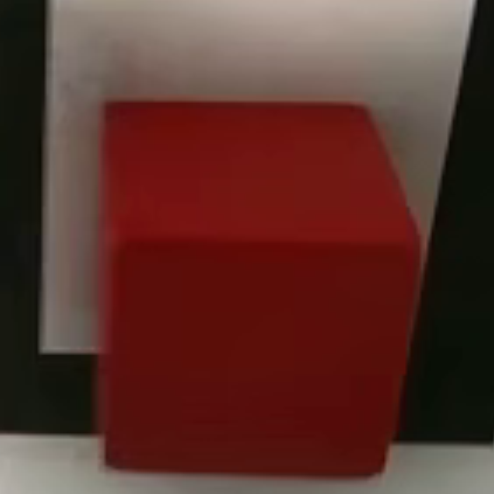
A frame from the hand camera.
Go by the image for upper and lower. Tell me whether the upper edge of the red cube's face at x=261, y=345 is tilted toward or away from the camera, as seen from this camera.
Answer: toward
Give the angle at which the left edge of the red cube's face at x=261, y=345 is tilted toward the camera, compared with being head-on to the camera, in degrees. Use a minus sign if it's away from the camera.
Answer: 9
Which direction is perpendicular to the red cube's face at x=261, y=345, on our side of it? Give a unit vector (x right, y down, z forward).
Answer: (0.12, 0.51, -0.85)
